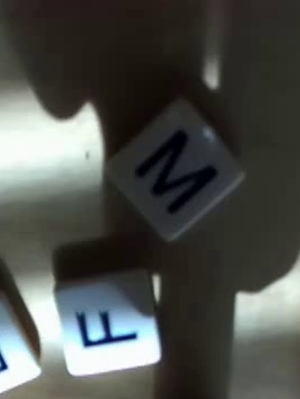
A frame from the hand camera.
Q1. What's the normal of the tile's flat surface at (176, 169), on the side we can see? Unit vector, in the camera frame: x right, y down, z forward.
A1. x=0.03, y=0.14, z=-0.99

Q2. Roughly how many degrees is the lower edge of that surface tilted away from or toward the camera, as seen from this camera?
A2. away from the camera by 6°

